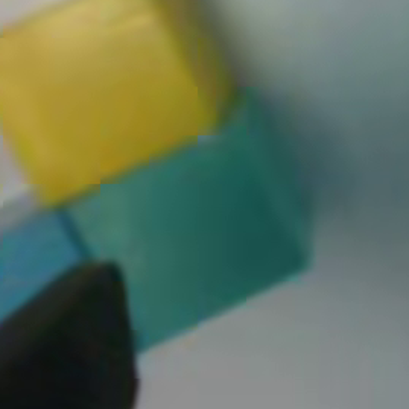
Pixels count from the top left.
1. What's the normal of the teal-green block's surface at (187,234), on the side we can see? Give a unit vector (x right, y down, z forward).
(-0.08, 0.26, -0.96)
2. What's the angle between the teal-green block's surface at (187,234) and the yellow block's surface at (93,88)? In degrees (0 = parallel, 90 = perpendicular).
3 degrees
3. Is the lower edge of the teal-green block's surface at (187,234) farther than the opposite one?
yes
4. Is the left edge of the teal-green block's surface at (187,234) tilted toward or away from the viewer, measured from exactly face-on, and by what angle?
away by 6 degrees
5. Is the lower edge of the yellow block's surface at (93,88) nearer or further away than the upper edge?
further away
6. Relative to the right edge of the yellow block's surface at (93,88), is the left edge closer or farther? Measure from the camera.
farther
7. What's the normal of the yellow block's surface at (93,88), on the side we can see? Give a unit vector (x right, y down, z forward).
(-0.10, 0.30, -0.95)
